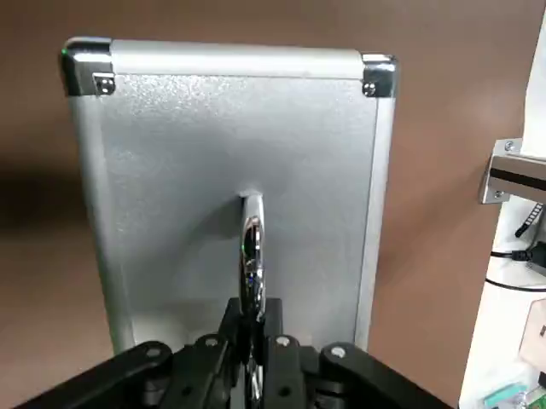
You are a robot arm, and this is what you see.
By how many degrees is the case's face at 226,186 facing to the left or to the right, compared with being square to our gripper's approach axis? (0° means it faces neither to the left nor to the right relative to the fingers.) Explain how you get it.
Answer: Normal (right, down, forward): (0.23, 0.26, -0.94)
Fingers: (0.02, -0.11, 0.99)
Result: right by 15 deg
